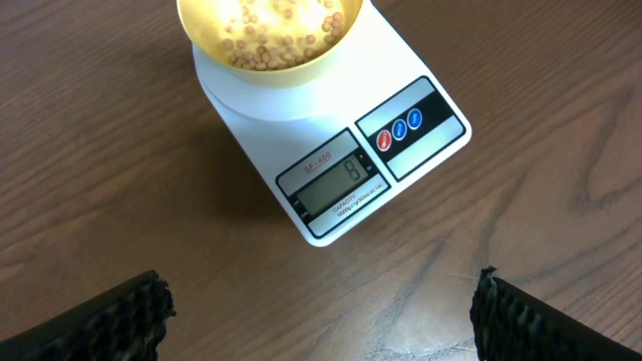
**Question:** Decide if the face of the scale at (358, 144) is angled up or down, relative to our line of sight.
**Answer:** up

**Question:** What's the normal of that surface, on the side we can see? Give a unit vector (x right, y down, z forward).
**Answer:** (0.02, -0.11, -0.99)

